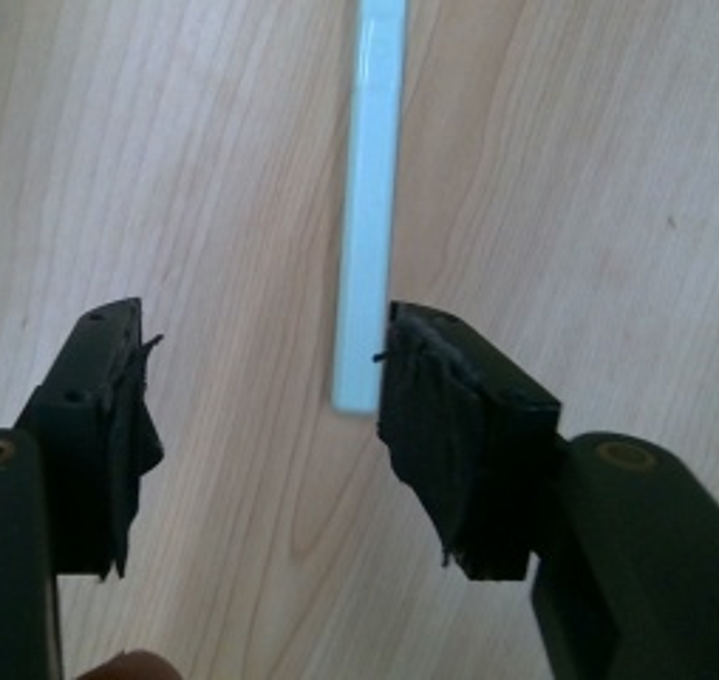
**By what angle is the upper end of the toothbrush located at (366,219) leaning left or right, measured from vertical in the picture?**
Right by 3 degrees.

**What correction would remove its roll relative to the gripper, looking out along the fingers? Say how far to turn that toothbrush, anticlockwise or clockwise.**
Turn it anticlockwise by 2 degrees.

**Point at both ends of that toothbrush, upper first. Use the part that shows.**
(377,0) and (356,413)

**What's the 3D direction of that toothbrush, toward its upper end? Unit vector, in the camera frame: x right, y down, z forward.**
(0.05, -1.00, -0.07)

